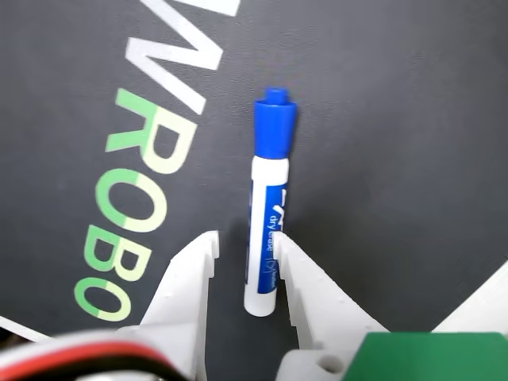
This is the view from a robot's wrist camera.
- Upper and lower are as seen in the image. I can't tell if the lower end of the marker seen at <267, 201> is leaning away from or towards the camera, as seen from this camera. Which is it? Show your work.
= Ends: lower <256, 316>; upper <278, 88>
Axis, upper to lower (right, down, forward): [-0.07, 0.93, 0.37]
Result: away from the camera
